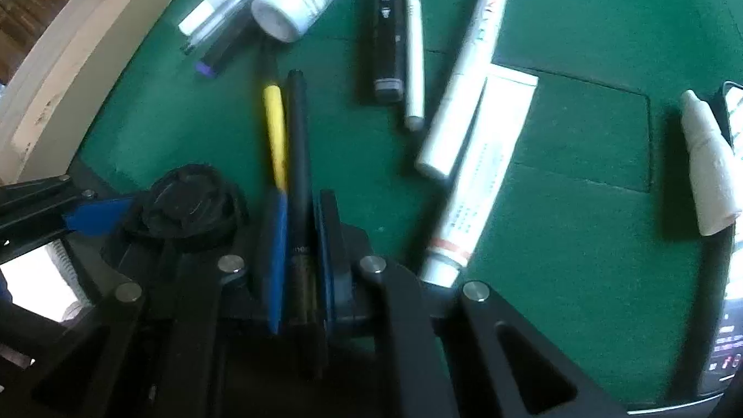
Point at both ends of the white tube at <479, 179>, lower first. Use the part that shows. <431, 284> and <514, 69>
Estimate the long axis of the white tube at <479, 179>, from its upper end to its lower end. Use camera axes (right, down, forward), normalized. x=-0.47, y=0.86, z=-0.21
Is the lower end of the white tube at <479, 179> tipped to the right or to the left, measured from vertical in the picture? Left.
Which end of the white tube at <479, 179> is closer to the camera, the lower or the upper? Lower.
